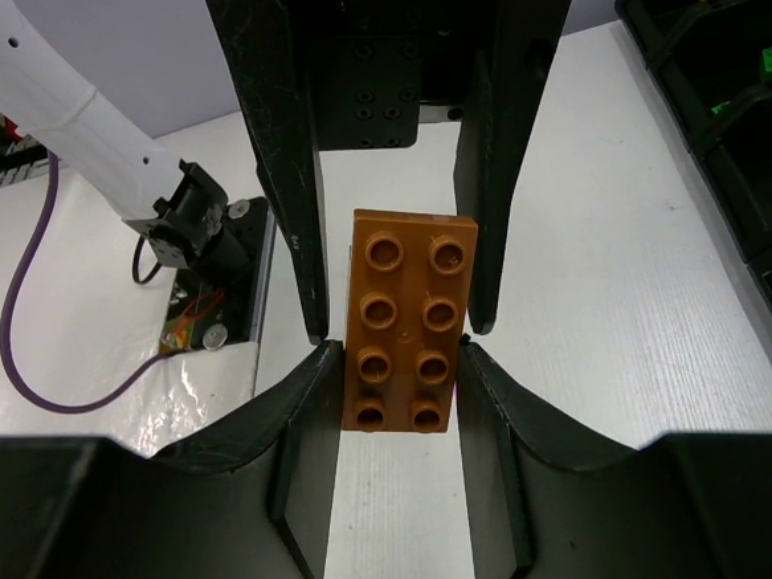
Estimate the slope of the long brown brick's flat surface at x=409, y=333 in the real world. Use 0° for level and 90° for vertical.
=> 55°
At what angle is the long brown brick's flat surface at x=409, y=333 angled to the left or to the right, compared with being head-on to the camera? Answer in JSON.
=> {"direction": "right", "degrees": 4}
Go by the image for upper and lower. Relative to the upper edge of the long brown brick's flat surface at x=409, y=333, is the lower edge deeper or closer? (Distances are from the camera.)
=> deeper
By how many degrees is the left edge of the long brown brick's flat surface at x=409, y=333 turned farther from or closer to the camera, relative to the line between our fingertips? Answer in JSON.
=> {"direction": "closer", "degrees": 3}
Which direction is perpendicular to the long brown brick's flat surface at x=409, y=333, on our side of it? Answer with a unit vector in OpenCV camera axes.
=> x=0.02, y=0.35, z=-0.94
